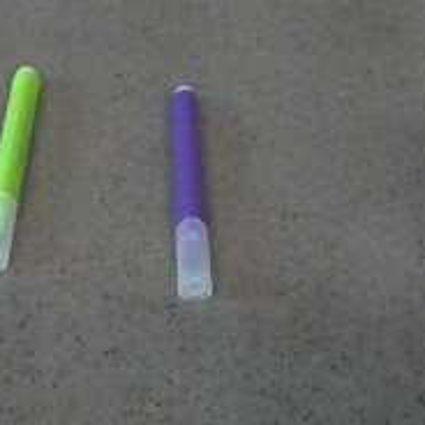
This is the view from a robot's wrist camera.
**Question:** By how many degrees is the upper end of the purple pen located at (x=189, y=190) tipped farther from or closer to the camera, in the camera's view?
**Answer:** Farther from the camera by 45°.

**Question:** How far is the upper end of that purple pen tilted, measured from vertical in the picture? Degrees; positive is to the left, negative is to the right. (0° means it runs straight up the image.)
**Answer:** 3

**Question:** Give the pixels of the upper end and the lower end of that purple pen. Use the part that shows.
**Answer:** (x=183, y=86) and (x=195, y=299)

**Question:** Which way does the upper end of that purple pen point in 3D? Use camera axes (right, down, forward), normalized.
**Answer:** x=-0.06, y=-0.73, z=0.68

